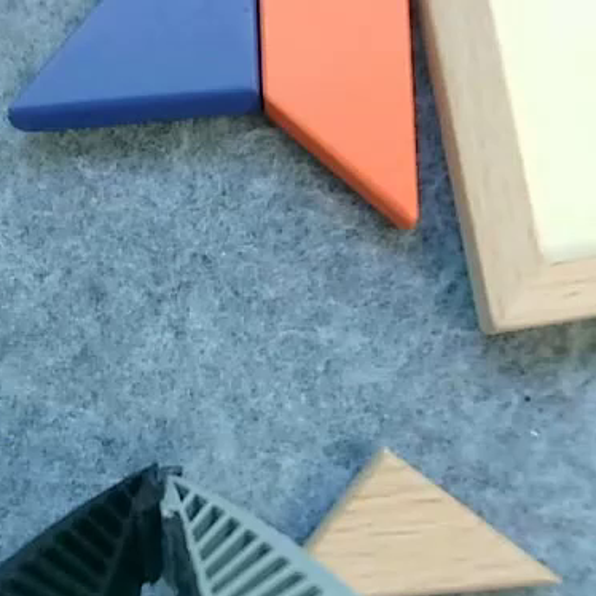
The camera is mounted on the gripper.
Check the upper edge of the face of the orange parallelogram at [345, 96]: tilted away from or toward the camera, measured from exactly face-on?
Away.
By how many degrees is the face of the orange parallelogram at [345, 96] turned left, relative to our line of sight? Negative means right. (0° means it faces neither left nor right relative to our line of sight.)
-3
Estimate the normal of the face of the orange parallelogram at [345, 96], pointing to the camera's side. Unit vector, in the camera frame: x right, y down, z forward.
[0.00, -0.16, -0.99]
